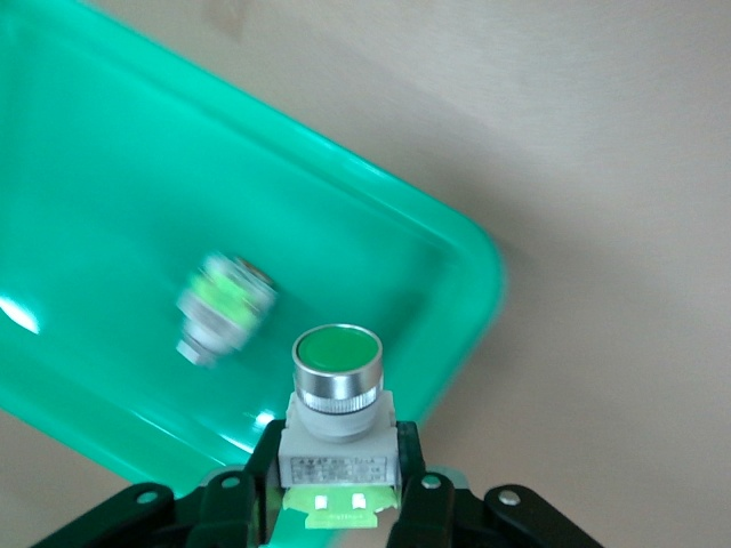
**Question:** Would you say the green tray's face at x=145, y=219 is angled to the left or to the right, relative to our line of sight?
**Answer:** To the left

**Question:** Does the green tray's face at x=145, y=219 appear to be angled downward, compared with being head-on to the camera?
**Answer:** Yes

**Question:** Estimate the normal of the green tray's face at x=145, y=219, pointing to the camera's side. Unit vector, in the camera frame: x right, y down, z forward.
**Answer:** [-0.19, 0.34, -0.92]

